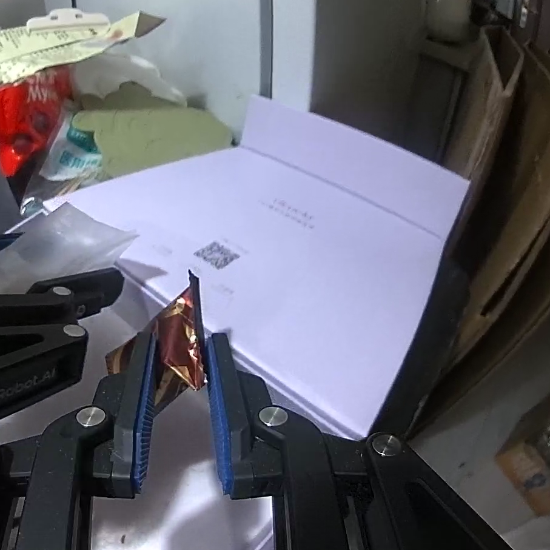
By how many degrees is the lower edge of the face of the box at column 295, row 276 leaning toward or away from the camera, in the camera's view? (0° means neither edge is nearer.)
53° toward the camera
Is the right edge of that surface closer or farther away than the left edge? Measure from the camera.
farther away
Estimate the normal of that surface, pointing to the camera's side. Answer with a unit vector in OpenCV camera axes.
(0.26, -0.77, -0.59)
